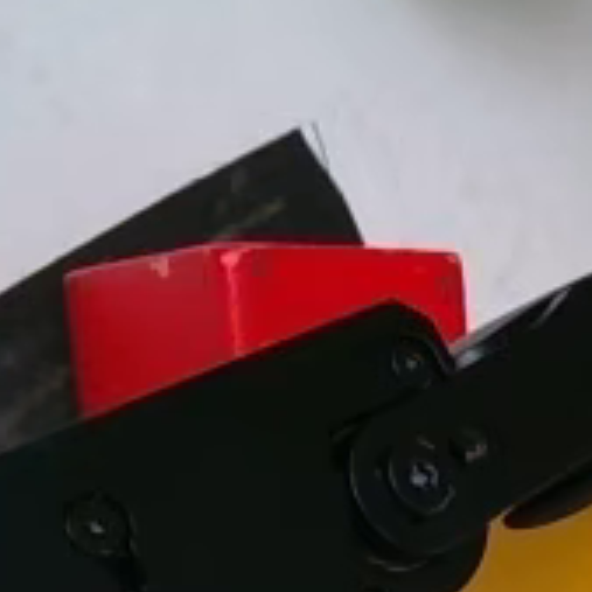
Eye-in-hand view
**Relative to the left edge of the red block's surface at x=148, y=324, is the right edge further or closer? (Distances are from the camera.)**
Closer

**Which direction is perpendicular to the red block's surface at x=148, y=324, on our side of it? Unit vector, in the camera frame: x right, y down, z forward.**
x=-0.81, y=0.03, z=-0.59

